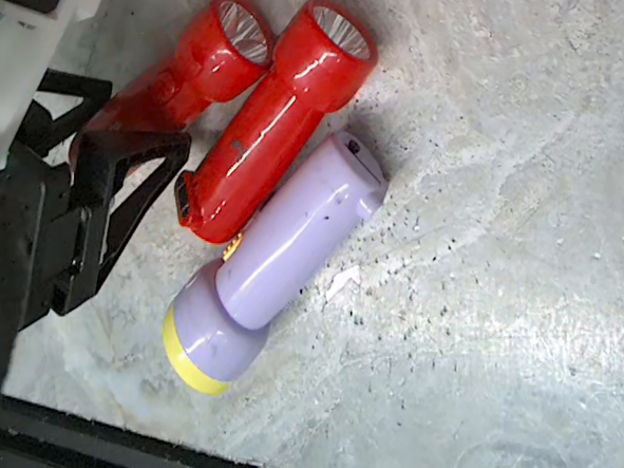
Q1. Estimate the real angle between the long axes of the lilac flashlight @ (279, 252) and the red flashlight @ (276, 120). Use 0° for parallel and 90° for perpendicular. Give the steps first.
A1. Ends: lower (178, 373); upper (367, 147)
Axis, upper to lower (right, down, forward): [-0.64, 0.63, 0.43]
Other ends: upper (351, 19); lower (192, 233)
Other axis, lower to upper: [0.58, -0.62, -0.52]
Result: 7 degrees

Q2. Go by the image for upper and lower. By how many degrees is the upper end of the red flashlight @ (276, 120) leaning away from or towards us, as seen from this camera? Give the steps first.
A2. Ends: upper (351, 19); lower (192, 233)
Axis, lower to upper (right, down, forward): [0.58, -0.62, -0.52]
Result: 29 degrees towards

